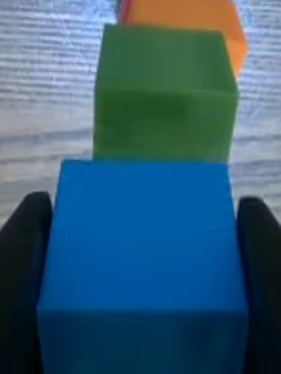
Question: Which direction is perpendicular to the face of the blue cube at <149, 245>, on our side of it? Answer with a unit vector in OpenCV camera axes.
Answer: (0.05, -0.65, -0.76)

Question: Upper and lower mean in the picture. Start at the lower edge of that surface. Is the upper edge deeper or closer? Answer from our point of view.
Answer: Deeper.

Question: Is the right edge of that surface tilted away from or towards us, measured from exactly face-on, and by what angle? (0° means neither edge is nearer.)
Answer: 4° away.

